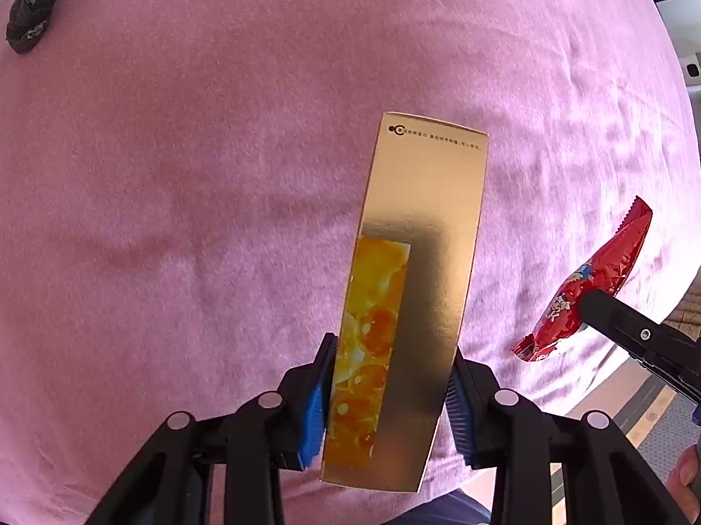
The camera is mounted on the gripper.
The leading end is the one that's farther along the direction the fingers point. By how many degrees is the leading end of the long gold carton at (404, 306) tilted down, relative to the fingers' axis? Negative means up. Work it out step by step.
Ends: upper (438, 118); lower (364, 491)
Axis, lower to upper (right, down, forward): x=0.20, y=-0.98, z=0.05
Fingers: x=0.10, y=-0.26, z=0.96
Result: -71
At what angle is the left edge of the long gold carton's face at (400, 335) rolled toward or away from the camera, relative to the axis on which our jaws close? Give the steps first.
Normal (right, down, forward): x=-0.05, y=-0.07, z=-1.00
Line between the fingertips: x=0.99, y=0.01, z=-0.10
Result: 3 degrees toward
